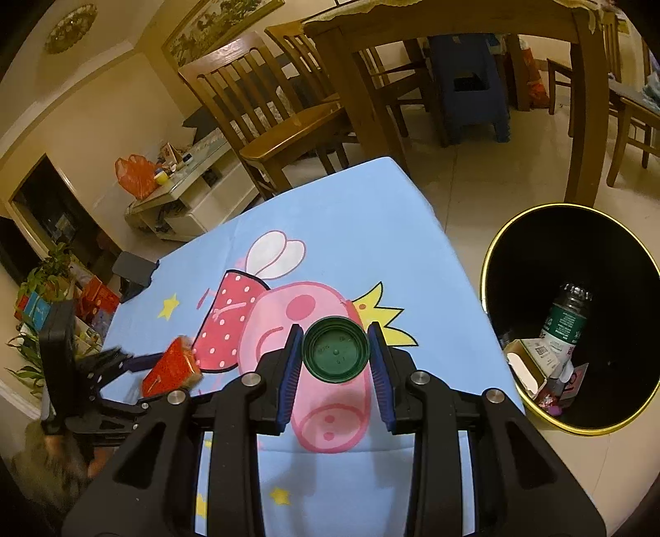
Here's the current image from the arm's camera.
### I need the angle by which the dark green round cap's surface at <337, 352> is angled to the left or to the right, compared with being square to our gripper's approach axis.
Left by 2 deg.

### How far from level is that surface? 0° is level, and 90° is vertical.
27 deg.

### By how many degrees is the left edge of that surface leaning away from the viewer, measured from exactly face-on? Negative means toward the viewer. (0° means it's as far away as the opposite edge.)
1

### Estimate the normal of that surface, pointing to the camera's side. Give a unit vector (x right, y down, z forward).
(-0.04, -0.43, -0.90)

